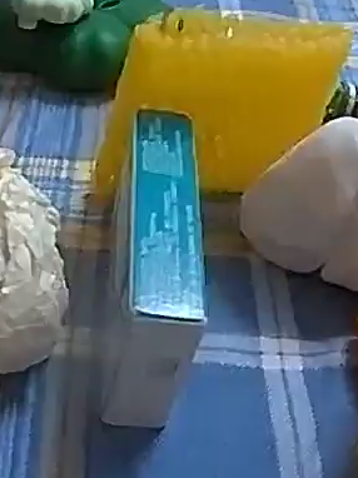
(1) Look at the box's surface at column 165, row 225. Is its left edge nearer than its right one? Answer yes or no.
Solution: Yes.
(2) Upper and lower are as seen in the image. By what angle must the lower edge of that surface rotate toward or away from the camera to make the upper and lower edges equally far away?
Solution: Turn it away from the camera by 47°.
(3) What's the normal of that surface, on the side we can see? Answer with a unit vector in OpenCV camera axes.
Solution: x=0.19, y=-0.71, z=-0.68
